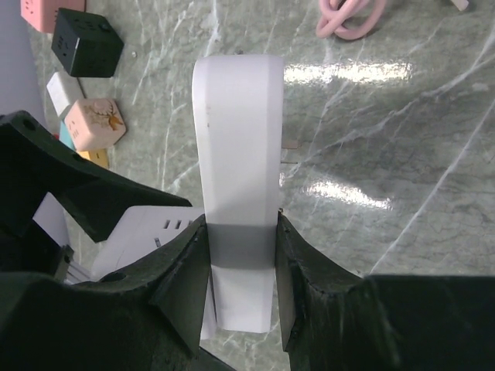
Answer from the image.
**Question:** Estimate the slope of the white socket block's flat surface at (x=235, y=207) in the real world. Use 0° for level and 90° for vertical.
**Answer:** 34 deg

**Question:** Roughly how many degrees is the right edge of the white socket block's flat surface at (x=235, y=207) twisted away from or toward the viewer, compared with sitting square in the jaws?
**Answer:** 4 deg toward the viewer

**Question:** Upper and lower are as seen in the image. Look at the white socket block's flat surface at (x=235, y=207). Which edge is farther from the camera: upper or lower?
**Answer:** the lower edge

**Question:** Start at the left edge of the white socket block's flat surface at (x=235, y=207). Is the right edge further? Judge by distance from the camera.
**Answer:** nope

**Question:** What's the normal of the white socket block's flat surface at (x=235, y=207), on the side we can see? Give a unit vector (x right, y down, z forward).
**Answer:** (-0.09, 0.50, -0.86)

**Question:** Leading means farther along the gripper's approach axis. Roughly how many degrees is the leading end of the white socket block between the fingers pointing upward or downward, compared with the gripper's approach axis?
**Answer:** 69 deg upward

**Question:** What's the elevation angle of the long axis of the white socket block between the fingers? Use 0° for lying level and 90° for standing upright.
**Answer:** 10 deg

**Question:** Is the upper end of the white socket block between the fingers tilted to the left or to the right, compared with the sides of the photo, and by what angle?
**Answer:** 2 deg to the left

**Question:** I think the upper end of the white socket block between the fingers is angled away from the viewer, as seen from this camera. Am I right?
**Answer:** nope

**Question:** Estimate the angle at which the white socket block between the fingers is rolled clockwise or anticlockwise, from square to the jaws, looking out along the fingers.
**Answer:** 0 deg

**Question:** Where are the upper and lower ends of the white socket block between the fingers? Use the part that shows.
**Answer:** (x=236, y=55) and (x=244, y=333)

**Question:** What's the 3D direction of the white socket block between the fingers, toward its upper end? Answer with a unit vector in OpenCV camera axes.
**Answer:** (-0.01, -0.87, -0.50)

